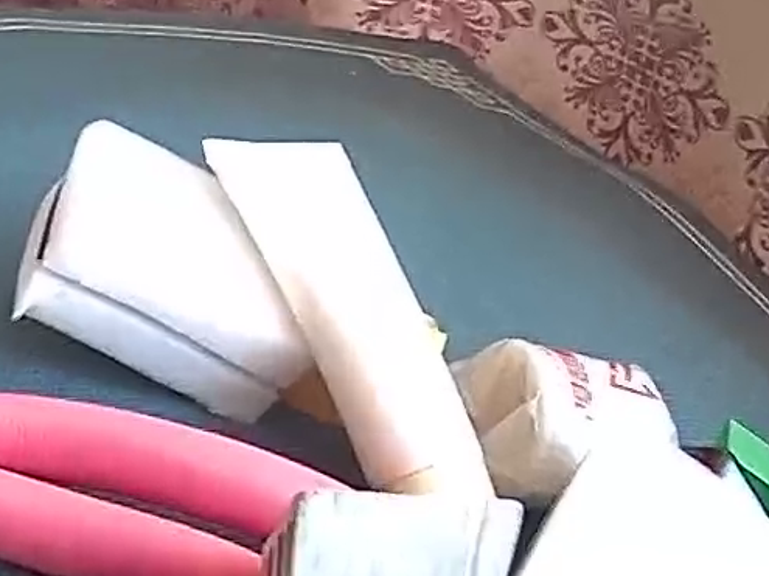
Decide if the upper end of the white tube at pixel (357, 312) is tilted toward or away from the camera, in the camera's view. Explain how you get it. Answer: Ends: upper (258, 114); lower (440, 517)
Axis, lower to upper (right, down, forward): x=-0.36, y=-0.82, z=0.44
Result: Away
